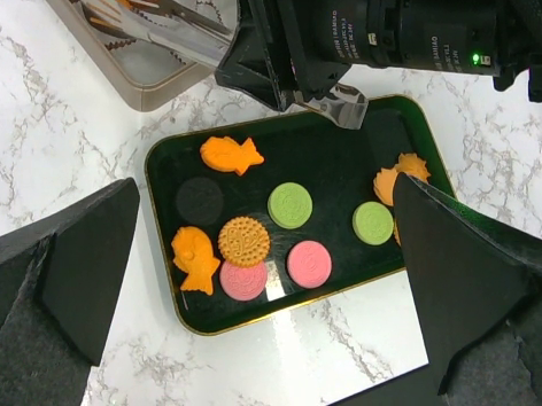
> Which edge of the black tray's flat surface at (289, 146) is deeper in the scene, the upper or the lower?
upper
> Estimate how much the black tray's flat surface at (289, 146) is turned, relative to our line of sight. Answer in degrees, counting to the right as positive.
19
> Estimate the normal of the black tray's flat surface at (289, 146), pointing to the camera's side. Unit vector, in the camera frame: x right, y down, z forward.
[0.27, -0.18, -0.95]
